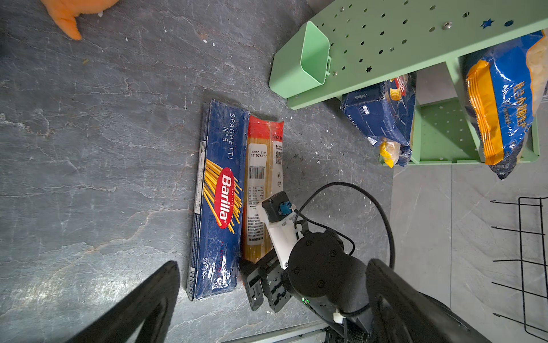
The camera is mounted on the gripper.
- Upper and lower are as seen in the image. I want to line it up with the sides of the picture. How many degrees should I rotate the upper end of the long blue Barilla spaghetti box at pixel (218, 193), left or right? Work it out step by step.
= Ends: upper (225, 101); lower (211, 298)
Result: Turn it left by 4 degrees.
